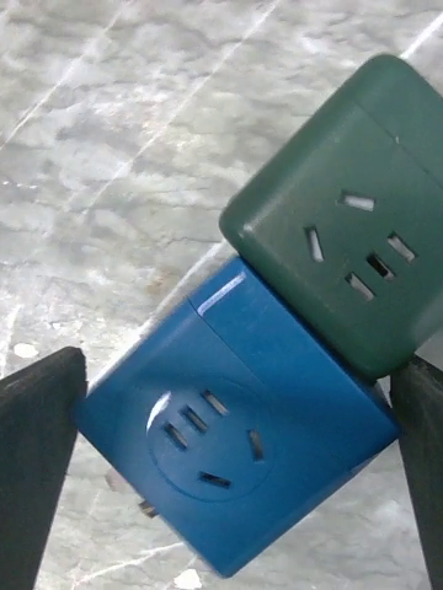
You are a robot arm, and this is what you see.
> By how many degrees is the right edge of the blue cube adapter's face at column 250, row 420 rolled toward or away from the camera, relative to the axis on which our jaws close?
3° toward
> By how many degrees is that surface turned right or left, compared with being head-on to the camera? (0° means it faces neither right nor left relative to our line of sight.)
4° left
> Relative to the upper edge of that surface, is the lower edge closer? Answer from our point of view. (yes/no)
no
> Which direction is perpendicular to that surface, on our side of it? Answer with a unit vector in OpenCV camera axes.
x=-0.12, y=0.11, z=-0.99
